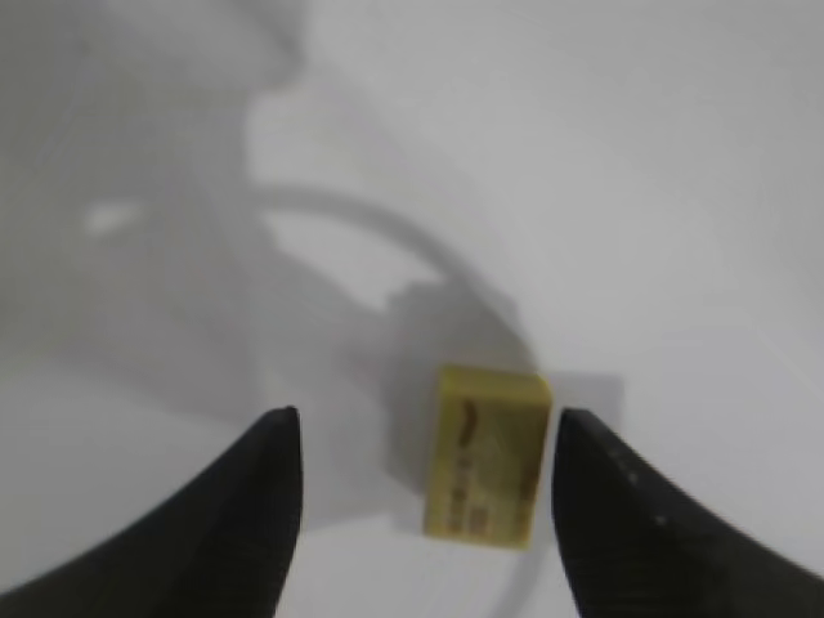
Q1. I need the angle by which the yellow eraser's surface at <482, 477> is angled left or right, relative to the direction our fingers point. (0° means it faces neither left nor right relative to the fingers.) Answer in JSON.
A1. {"direction": "left", "degrees": 5}

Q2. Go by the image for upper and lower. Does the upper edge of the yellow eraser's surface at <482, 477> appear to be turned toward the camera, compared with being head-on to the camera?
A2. yes

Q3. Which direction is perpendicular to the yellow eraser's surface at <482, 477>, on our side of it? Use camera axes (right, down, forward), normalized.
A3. (-0.10, 0.29, -0.95)

